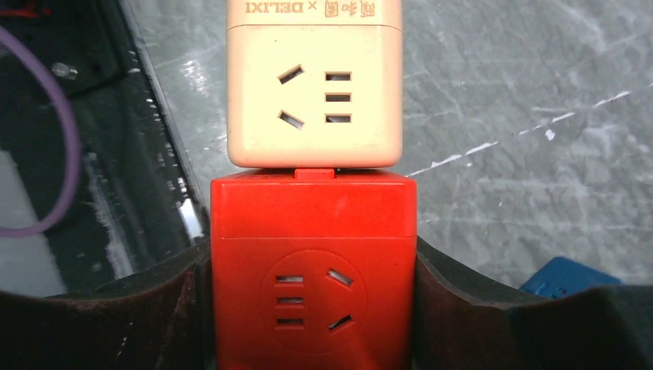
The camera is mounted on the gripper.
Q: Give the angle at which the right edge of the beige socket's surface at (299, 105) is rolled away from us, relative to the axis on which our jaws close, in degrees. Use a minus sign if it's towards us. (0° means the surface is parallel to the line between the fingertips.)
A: 3
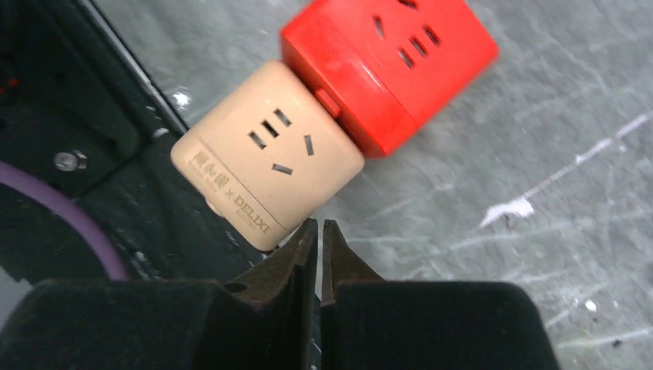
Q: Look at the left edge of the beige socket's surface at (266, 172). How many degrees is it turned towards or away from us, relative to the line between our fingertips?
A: 5° towards us
